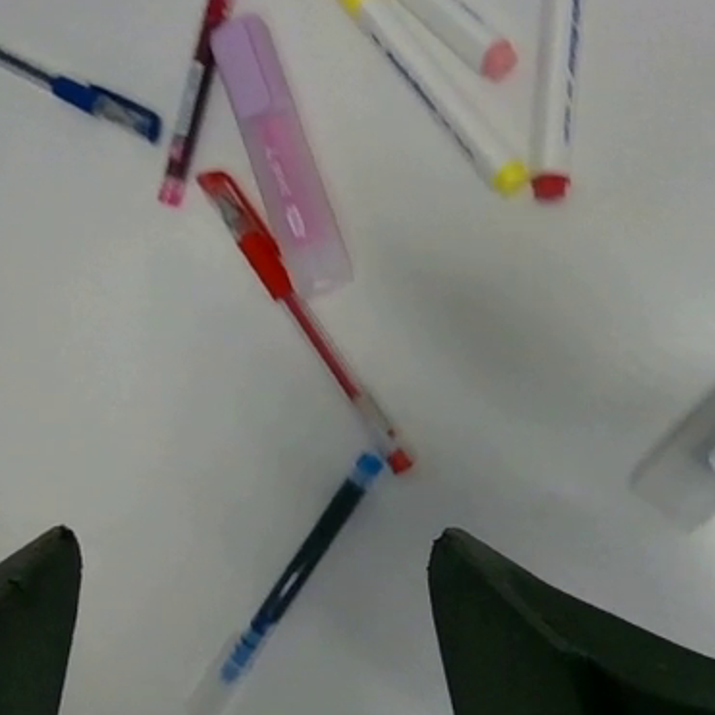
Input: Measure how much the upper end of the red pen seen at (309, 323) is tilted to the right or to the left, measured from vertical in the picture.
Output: 34 degrees left
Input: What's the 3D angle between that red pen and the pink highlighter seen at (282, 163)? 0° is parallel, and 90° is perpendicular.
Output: 16 degrees
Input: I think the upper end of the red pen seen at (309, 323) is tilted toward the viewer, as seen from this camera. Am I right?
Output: nope
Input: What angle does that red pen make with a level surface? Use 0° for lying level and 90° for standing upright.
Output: 2 degrees
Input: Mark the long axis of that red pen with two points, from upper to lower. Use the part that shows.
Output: (206, 170) and (407, 470)
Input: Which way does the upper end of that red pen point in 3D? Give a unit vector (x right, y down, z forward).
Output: [-0.54, -0.80, 0.24]
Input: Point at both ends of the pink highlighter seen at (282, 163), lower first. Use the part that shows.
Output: (326, 292) and (234, 19)
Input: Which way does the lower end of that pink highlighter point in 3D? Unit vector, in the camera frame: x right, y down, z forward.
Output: [0.32, 0.94, -0.15]
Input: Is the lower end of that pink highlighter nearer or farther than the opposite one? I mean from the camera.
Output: nearer
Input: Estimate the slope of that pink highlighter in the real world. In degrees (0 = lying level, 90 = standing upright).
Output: 3 degrees
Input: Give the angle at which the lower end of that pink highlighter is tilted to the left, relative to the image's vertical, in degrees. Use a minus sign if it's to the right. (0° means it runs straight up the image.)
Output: -19
